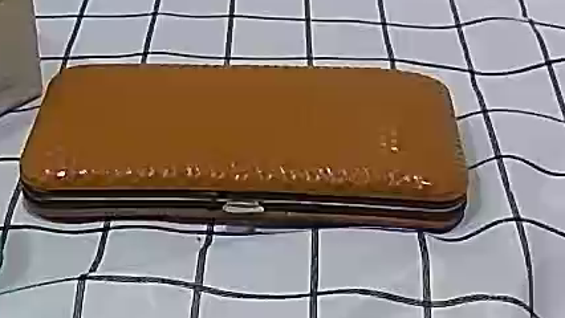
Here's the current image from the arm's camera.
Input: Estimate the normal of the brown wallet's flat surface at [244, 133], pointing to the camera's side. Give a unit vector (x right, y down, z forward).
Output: [0.01, -0.80, -0.61]
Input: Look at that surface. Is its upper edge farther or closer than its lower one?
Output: farther
